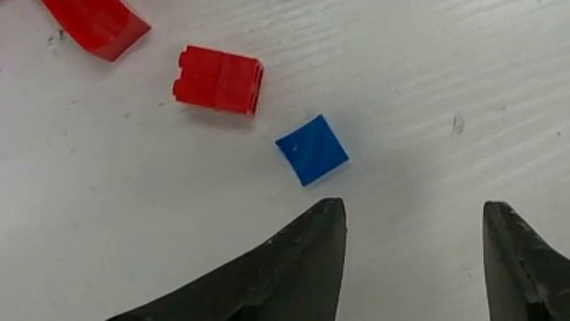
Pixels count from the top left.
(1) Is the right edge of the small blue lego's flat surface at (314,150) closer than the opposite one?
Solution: Yes.
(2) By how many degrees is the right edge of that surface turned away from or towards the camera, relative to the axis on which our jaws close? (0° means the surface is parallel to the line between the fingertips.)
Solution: Away by 3°.
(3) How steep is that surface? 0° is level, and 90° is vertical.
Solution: 7°.
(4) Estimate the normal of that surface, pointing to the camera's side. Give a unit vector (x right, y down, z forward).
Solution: (-0.21, 0.00, -0.98)
